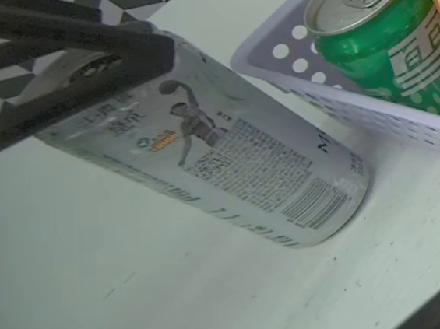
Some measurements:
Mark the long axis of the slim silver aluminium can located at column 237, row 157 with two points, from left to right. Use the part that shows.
column 106, row 78 and column 346, row 223
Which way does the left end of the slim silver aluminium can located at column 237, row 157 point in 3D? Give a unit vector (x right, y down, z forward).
[-0.62, -0.49, -0.62]
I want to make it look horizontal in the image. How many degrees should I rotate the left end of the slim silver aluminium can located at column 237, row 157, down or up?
turn it 31 degrees down
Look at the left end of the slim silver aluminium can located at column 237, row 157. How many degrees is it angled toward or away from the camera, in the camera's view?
40 degrees toward
